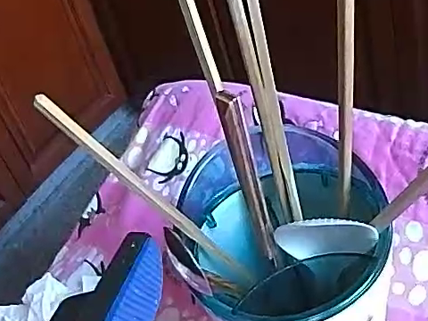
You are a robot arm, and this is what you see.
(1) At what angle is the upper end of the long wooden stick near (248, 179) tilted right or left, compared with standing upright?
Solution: Right by 2 degrees.
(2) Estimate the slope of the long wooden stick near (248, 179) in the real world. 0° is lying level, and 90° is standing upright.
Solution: 86 degrees.
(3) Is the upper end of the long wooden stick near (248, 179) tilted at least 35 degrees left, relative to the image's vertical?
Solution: Nope.
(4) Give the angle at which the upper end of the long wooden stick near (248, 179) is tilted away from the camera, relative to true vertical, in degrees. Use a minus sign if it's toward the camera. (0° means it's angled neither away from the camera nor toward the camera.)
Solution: -4
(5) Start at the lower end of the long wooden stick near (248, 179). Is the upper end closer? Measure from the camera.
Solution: Yep.
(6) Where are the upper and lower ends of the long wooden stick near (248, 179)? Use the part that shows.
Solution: (225, 89) and (273, 268)
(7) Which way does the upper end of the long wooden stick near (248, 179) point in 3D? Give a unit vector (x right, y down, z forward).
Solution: [-0.22, -0.70, -0.68]
